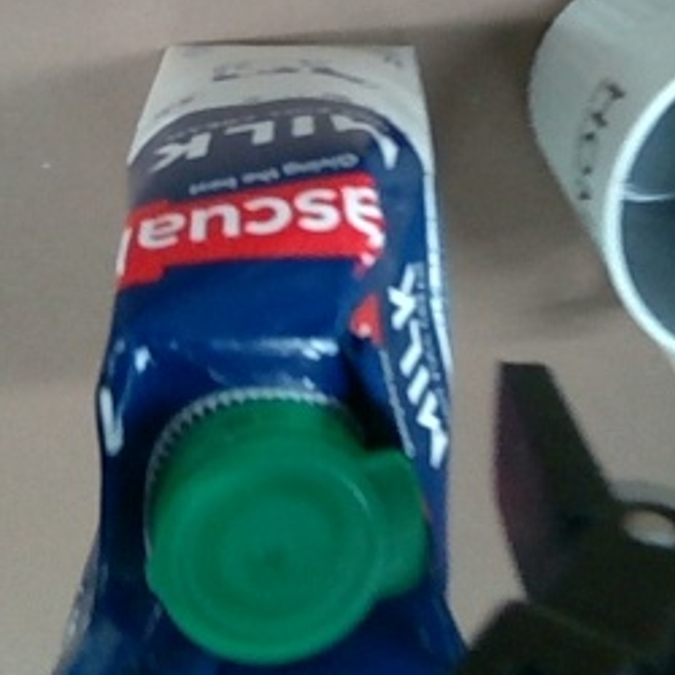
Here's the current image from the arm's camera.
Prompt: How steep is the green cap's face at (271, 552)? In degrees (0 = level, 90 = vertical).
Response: 8 degrees

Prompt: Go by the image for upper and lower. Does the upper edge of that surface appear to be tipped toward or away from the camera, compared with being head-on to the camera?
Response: Toward

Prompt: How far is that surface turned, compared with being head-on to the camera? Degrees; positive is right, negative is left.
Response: 1

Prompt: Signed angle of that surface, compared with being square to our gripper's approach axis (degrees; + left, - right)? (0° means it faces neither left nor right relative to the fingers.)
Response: -2

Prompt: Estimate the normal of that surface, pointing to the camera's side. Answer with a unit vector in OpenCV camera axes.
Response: x=0.07, y=0.35, z=-0.93

